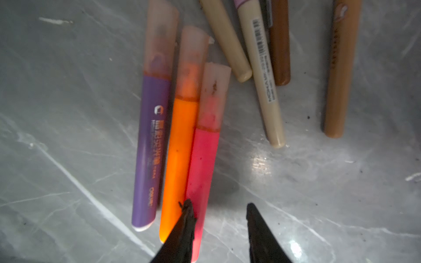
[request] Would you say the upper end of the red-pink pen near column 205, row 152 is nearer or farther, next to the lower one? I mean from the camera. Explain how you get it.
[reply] Ends: upper column 215, row 63; lower column 193, row 262
Axis, lower to upper (right, down, forward): x=0.12, y=-0.97, z=-0.20
Result: Nearer.
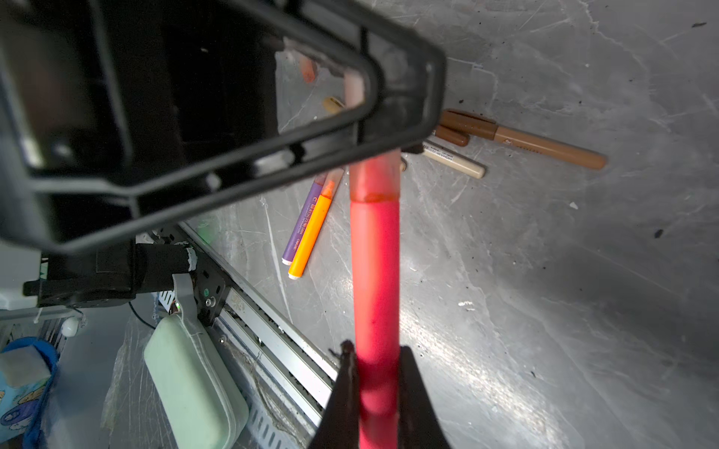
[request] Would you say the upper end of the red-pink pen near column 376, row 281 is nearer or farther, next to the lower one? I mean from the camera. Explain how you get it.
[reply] Ends: upper column 374, row 149; lower column 380, row 448
Axis, lower to upper (right, down, forward): x=-0.03, y=-0.98, z=-0.18
Result: Nearer.
